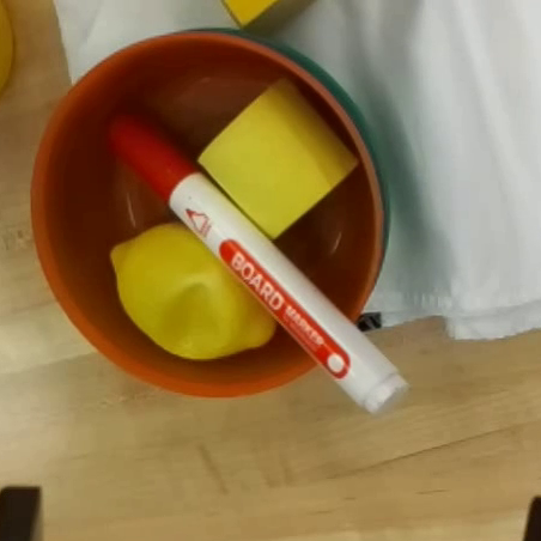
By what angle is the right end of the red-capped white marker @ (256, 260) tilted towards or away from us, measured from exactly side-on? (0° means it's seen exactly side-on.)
26 deg towards.
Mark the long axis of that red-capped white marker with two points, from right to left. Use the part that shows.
(394, 398) and (115, 120)
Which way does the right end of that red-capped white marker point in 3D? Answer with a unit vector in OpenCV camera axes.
(0.65, 0.64, -0.40)
